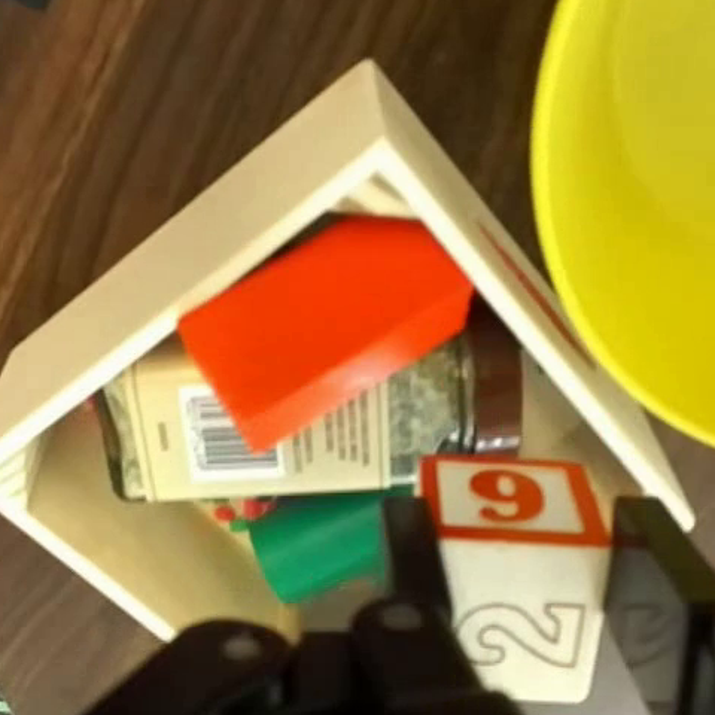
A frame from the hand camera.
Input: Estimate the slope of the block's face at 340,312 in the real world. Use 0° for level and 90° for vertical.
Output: 36 degrees
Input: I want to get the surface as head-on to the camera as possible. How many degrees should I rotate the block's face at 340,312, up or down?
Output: turn it 8 degrees down
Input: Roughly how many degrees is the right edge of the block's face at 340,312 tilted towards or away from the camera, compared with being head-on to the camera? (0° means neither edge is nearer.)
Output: 1 degree away from the camera
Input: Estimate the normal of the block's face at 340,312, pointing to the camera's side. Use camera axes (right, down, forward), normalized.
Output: [0.03, -0.10, -1.00]
